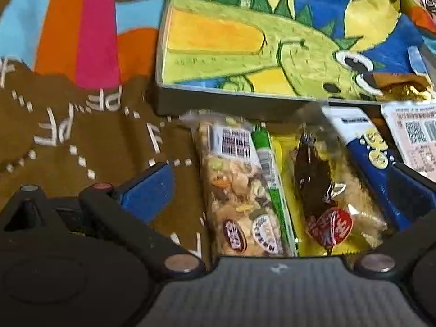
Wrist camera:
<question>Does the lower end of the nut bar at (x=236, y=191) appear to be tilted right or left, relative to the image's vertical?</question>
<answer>right</answer>
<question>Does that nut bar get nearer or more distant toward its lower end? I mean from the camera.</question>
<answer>nearer</answer>
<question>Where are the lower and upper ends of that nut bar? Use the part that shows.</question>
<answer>(x=255, y=264) and (x=219, y=118)</answer>
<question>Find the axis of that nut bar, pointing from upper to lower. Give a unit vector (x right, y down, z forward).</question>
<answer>(0.14, 0.71, -0.69)</answer>
